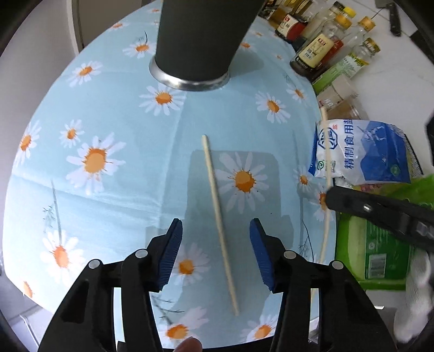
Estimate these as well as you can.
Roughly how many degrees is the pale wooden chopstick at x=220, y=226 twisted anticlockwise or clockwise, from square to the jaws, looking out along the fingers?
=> 11 degrees anticlockwise.
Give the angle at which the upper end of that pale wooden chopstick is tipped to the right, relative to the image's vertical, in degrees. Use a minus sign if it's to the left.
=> -10
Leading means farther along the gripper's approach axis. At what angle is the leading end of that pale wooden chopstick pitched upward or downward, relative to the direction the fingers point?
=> 62 degrees up.
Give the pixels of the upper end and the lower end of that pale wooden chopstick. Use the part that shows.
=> x=204, y=134 and x=236, y=315
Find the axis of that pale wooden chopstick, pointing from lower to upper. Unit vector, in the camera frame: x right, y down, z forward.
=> x=-0.17, y=-0.96, z=0.24
